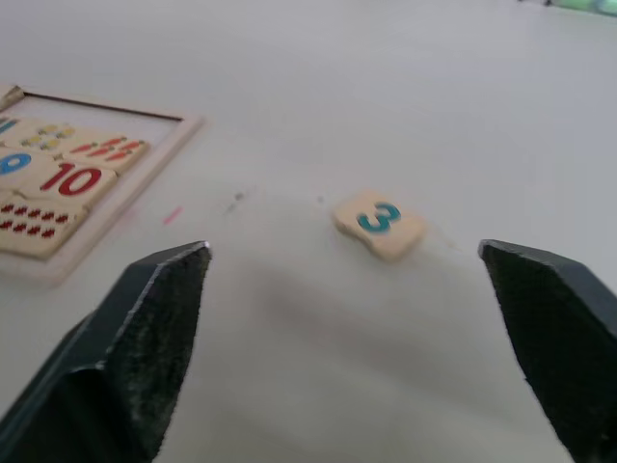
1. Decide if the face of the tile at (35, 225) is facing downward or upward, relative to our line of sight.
upward
